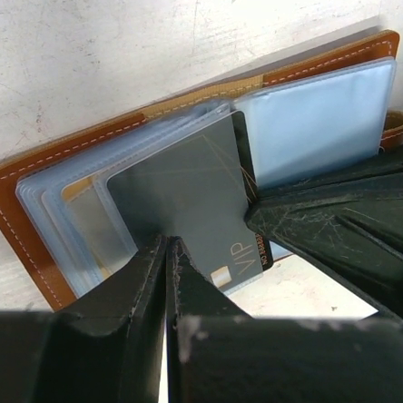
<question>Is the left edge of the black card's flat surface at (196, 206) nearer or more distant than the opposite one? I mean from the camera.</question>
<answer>Nearer.</answer>
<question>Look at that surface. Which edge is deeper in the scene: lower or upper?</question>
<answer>Lower.</answer>
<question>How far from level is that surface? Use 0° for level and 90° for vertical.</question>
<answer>4 deg.</answer>
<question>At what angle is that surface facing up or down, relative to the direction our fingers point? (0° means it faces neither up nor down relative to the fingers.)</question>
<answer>18 deg up.</answer>
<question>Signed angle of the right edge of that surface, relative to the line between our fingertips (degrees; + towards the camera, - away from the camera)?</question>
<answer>-26</answer>
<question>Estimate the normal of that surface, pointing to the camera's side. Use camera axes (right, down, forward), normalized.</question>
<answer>x=0.46, y=0.50, z=-0.73</answer>
